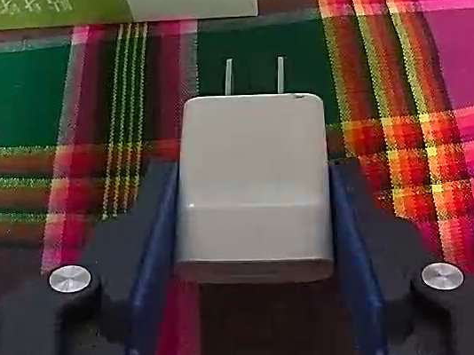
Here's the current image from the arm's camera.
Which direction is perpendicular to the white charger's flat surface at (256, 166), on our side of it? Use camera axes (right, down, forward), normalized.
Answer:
(-0.09, -0.43, -0.90)
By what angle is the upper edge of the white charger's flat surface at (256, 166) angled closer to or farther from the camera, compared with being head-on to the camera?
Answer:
27 degrees farther.
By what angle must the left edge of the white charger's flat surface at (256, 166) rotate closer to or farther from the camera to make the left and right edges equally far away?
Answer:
Turn it 4 degrees closer to the camera.
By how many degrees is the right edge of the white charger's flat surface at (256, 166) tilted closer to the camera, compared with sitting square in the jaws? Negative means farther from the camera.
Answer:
4
